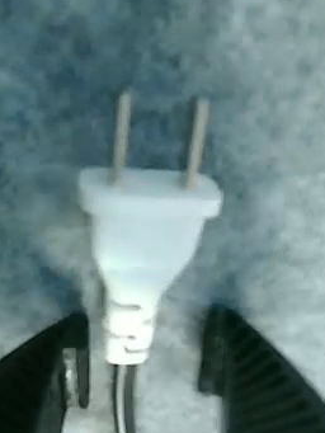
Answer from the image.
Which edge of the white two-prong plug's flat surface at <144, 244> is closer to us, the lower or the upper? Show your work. Normal (right, down, forward): [0.05, 0.43, -0.90]
Result: Upper
